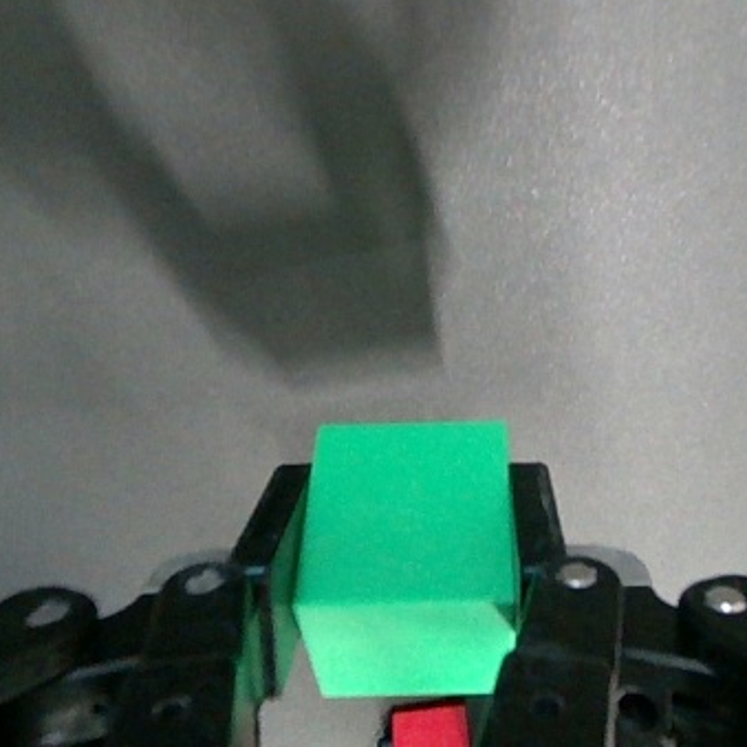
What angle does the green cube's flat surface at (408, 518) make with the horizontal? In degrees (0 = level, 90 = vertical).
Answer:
87 degrees.
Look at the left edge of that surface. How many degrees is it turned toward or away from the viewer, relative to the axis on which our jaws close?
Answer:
Toward the viewer by 2 degrees.
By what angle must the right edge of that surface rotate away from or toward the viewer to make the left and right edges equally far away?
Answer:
Turn it away from the viewer by 2 degrees.
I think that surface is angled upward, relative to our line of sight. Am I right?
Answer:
Yes.
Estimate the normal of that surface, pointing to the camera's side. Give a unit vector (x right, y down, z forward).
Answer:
(-0.06, -0.64, -0.77)
